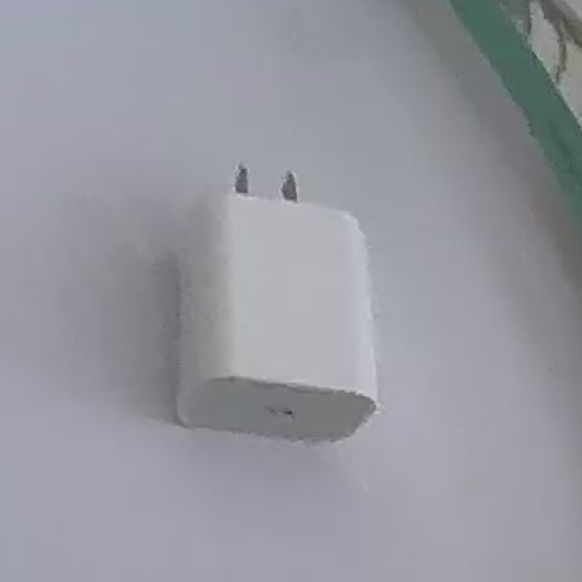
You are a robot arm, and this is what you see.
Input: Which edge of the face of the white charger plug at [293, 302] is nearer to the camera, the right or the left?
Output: The left edge
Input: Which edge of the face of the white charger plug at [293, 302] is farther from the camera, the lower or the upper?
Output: The upper edge
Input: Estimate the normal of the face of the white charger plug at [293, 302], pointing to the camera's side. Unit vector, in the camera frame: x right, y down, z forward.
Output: (0.32, -0.48, -0.82)
